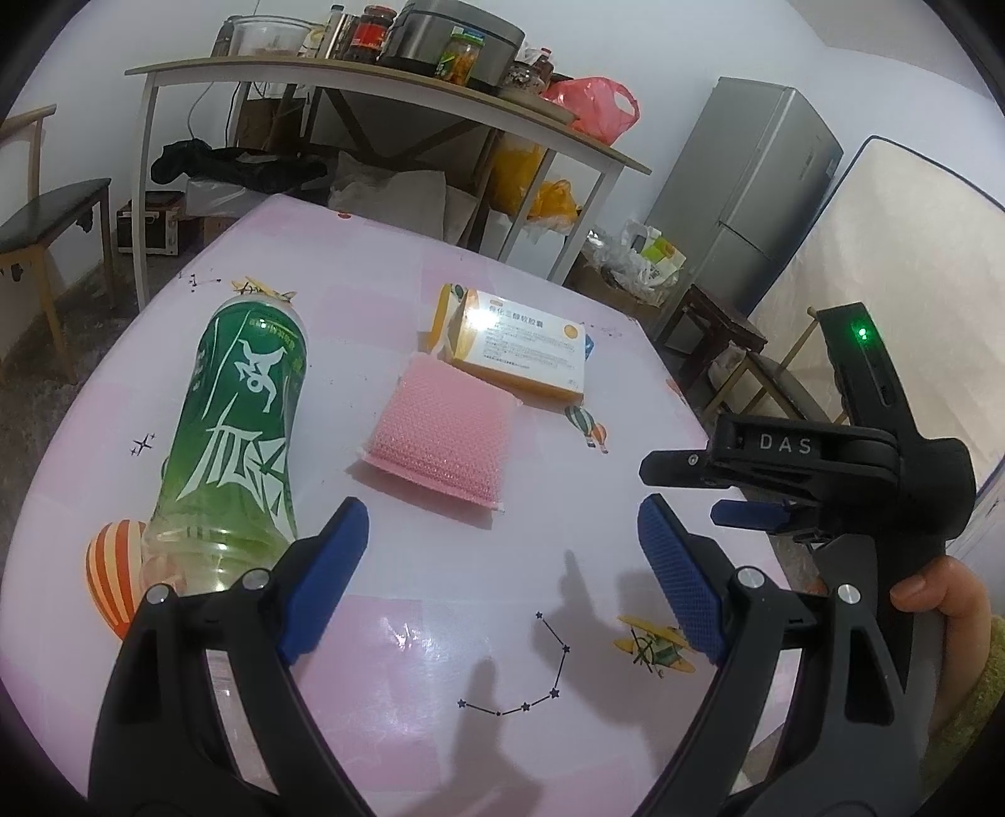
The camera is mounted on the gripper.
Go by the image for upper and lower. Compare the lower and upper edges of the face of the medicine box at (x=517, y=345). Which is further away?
the upper edge
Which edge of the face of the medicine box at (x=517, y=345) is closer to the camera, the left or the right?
the left edge
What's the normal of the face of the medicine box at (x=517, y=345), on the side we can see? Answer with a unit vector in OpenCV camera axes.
[0.36, -0.30, -0.89]
